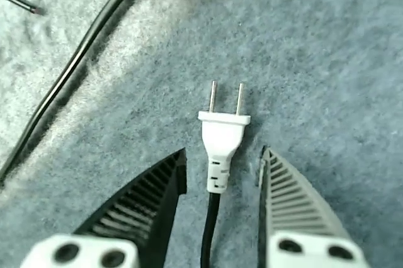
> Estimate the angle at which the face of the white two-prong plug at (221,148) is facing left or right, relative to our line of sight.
2° left.
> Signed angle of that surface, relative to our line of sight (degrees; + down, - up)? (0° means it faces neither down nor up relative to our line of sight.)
13
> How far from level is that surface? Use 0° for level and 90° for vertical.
2°.
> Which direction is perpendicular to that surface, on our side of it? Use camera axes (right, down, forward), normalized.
(-0.10, 0.18, -0.98)
